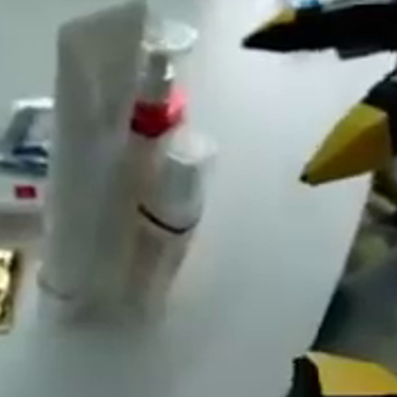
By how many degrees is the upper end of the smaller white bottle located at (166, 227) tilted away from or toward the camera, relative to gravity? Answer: 1 deg away from the camera
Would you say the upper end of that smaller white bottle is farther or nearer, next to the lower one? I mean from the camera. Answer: nearer
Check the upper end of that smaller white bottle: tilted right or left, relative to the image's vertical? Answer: right
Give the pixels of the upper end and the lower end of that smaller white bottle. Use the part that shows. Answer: (191, 136) and (135, 317)
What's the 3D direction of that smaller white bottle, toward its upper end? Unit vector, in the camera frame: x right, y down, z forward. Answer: x=0.25, y=-0.76, z=-0.60
